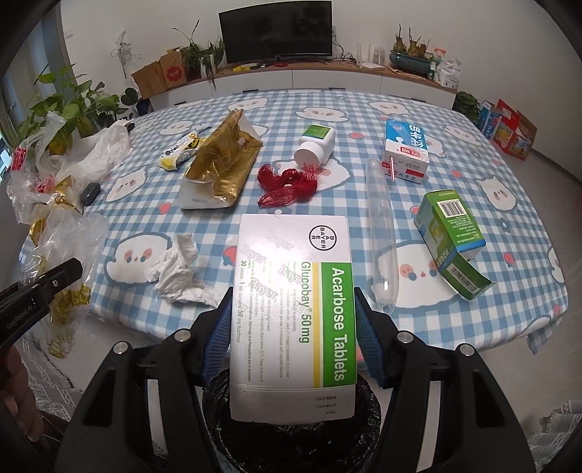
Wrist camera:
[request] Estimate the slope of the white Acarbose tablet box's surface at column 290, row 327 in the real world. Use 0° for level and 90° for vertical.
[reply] 10°
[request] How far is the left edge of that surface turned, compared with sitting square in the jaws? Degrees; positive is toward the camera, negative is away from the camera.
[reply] 3
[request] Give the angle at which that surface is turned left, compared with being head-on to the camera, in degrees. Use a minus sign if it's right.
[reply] -1
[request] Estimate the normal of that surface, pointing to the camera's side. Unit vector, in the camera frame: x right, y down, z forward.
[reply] x=0.03, y=-0.44, z=-0.90
